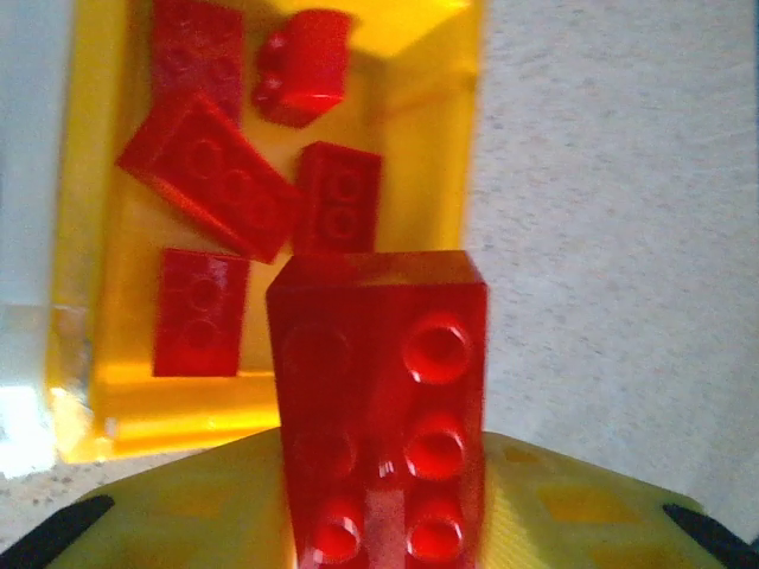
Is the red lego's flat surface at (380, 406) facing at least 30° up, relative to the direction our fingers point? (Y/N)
N

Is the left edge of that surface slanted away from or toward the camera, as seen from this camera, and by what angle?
3° toward the camera

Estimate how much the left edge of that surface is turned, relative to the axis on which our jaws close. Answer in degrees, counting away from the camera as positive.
-4

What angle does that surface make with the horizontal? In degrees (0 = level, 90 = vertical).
26°

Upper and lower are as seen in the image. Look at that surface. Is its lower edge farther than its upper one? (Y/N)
Y

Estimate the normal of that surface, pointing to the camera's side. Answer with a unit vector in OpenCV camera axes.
(0.05, 0.23, -0.97)

